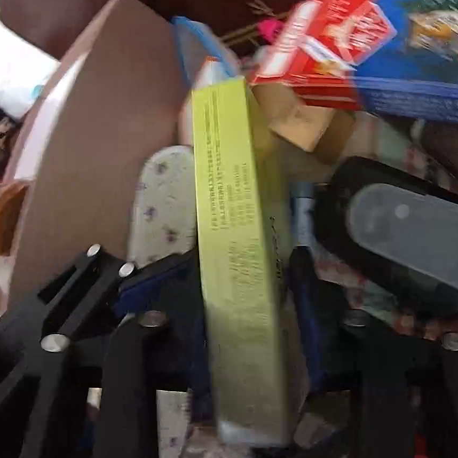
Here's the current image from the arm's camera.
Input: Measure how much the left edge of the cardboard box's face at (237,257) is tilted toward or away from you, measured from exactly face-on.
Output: 19° away
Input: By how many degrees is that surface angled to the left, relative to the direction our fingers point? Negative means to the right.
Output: 20
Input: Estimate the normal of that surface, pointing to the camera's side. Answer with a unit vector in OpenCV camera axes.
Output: x=-0.35, y=-0.12, z=-0.93
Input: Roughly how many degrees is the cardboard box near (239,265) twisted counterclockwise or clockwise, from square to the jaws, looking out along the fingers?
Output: 7° CCW
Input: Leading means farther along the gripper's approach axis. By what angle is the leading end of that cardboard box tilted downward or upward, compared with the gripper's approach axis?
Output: 55° up
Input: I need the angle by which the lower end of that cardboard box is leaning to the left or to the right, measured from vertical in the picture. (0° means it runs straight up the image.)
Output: 5° right
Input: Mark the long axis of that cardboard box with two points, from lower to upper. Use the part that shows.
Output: (259,448) and (224,78)
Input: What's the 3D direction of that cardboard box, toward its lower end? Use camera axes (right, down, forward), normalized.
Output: x=0.08, y=0.98, z=-0.17
